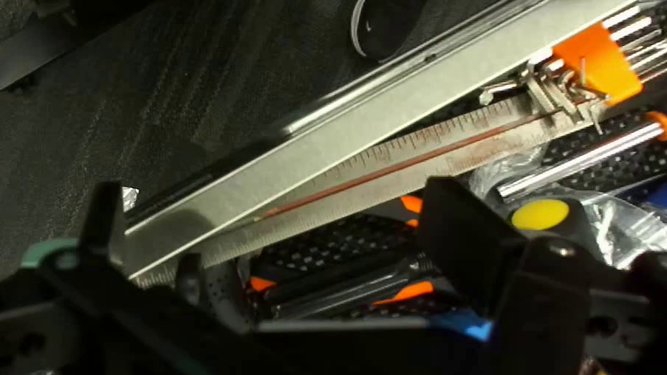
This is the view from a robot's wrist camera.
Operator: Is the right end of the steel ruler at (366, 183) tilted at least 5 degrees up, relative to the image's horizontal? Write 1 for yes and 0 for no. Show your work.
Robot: Ends: right (575, 94); left (195, 257)
Result: 1
